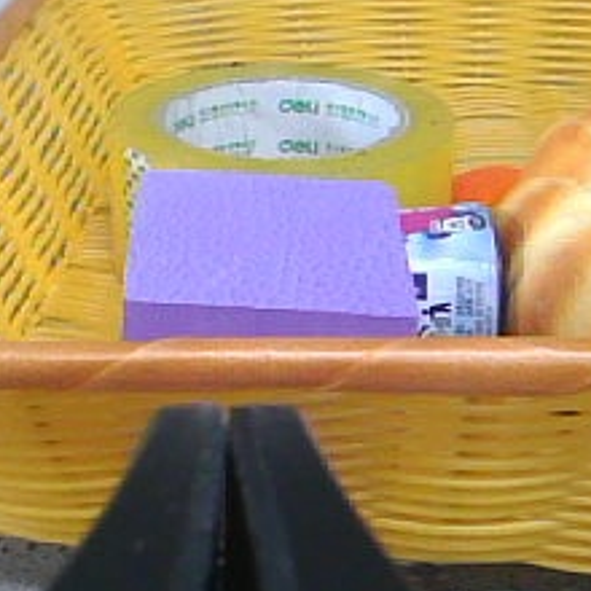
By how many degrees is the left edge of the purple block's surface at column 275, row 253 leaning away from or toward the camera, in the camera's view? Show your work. Normal (right, down, forward): x=0.03, y=-0.87, z=-0.50
Result: 2 degrees toward
